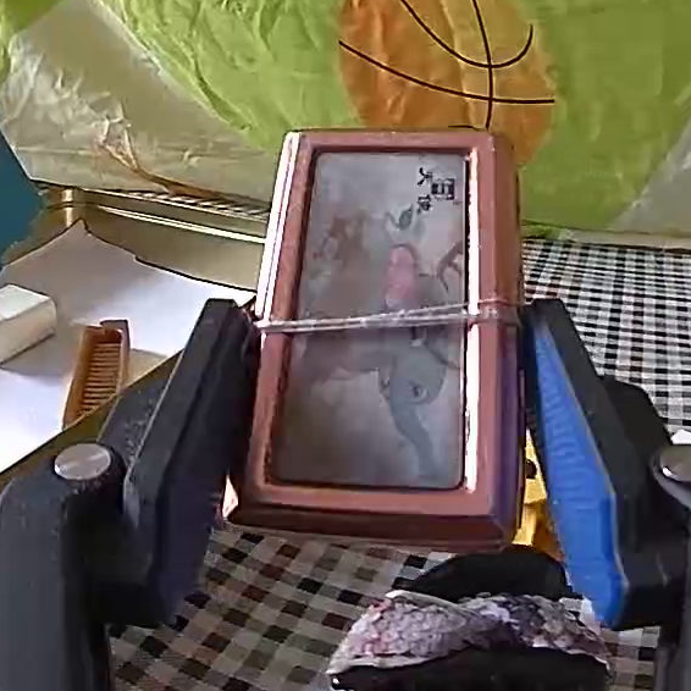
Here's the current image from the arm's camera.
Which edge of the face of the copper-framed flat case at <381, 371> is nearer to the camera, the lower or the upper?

lower

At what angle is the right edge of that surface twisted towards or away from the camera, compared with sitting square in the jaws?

towards by 5°

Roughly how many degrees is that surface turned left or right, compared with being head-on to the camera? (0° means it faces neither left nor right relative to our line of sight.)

left by 5°

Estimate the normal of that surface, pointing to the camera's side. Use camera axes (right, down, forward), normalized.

[-0.13, -0.40, -0.91]

